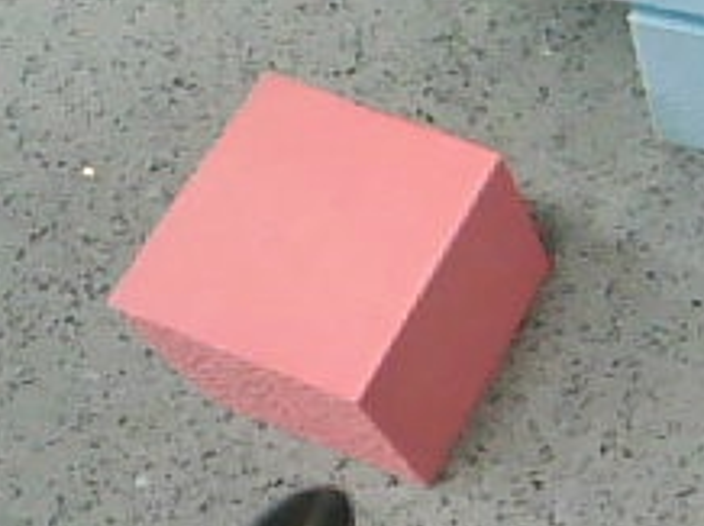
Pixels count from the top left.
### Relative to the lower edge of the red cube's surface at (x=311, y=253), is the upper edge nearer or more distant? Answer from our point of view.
More distant.

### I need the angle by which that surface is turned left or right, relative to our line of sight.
20 degrees left.

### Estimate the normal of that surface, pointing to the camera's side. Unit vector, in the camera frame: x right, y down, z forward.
(-0.29, -0.41, -0.86)

